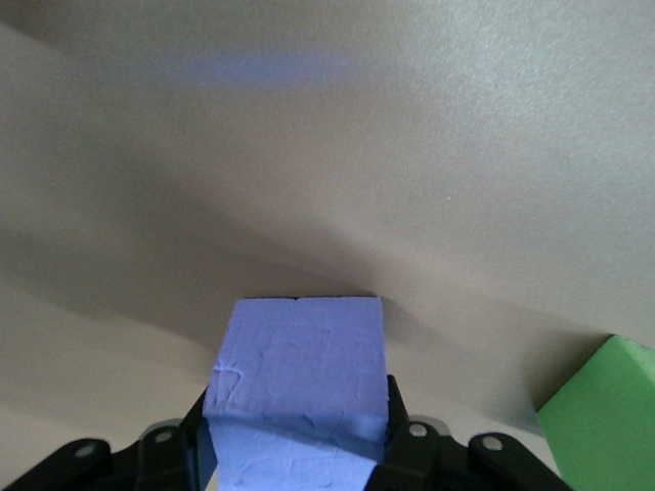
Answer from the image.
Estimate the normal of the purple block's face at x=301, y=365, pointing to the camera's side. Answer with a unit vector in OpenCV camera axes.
[-0.04, -0.85, -0.53]
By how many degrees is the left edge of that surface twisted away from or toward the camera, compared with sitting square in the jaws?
away by 1 degree
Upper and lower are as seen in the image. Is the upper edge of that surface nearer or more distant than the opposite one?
more distant
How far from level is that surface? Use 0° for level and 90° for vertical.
86 degrees
